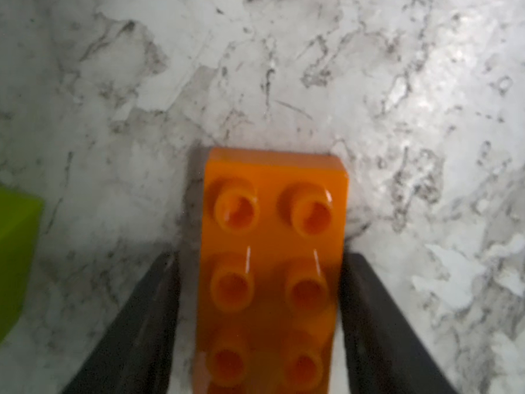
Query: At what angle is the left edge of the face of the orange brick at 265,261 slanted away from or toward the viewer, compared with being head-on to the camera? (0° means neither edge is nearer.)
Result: toward by 3°
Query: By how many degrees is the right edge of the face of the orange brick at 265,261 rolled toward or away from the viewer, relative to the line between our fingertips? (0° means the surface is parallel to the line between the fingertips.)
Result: away by 2°
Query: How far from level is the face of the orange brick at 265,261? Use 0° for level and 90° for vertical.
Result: 5°
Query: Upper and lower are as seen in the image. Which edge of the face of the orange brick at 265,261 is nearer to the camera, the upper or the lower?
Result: upper
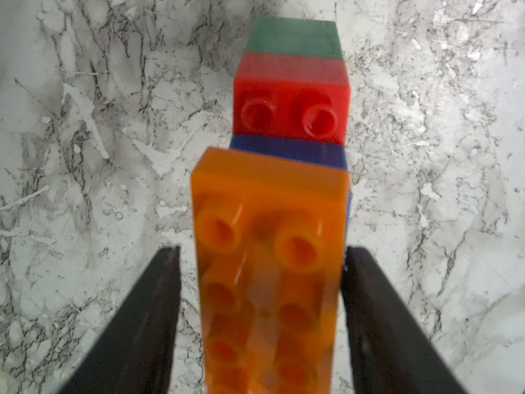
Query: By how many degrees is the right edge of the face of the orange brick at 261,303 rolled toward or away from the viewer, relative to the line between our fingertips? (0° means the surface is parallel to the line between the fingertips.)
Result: toward by 7°
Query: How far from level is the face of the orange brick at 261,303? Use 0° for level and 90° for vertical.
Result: 7°
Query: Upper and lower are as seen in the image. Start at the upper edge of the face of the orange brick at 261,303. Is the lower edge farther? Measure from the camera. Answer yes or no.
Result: yes
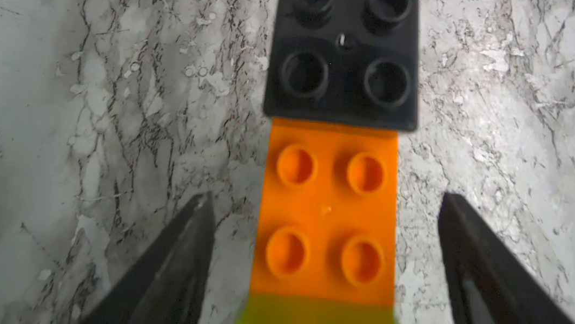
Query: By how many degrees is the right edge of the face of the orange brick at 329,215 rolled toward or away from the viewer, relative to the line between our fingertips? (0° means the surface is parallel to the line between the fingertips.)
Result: away by 1°
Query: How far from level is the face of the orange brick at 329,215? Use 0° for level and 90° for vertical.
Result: 4°
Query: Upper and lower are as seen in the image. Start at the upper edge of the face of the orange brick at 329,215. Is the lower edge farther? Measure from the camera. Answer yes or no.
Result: yes
